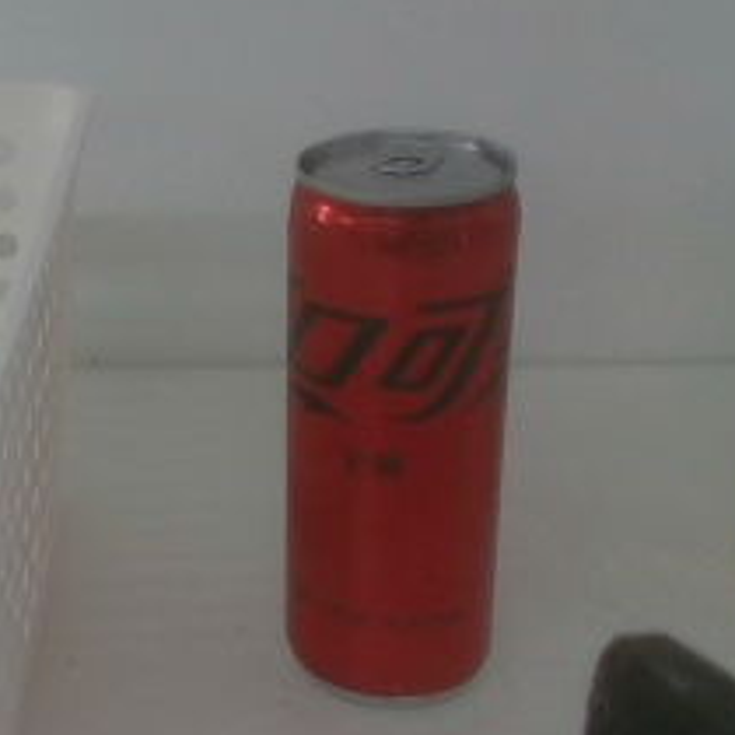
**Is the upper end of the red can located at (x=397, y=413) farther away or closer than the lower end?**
closer

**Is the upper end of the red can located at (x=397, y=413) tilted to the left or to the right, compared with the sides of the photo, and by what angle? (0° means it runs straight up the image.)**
1 degree right

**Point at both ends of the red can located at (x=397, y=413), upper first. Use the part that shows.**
(x=402, y=131) and (x=394, y=699)

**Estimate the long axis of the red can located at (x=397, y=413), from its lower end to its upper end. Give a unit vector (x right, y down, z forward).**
(0.00, -0.87, -0.50)

